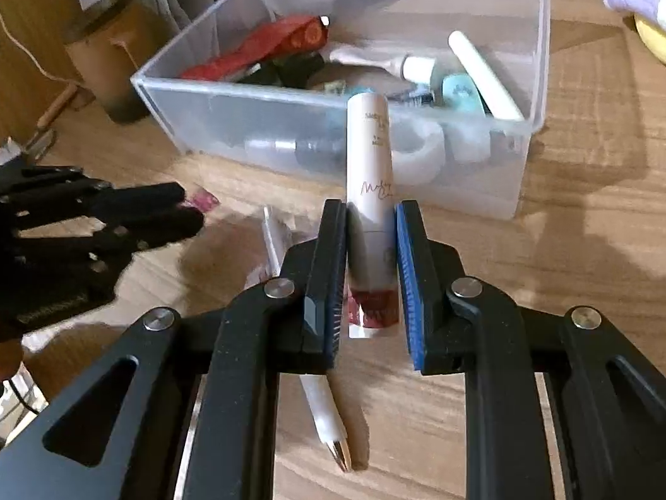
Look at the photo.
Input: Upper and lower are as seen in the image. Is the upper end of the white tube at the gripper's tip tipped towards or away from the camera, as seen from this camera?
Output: Away.
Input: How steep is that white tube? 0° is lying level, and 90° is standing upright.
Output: 20°.
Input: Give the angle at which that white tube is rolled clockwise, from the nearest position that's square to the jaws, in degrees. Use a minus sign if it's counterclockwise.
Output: -4
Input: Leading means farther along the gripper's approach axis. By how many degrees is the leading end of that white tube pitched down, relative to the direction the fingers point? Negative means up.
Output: -47
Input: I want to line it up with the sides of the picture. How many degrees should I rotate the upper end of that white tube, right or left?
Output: Turn it 3° right.
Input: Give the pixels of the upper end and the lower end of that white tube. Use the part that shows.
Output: (364, 92) and (378, 337)
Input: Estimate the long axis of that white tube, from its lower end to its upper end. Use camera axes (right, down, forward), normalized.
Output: [-0.03, -0.99, 0.15]
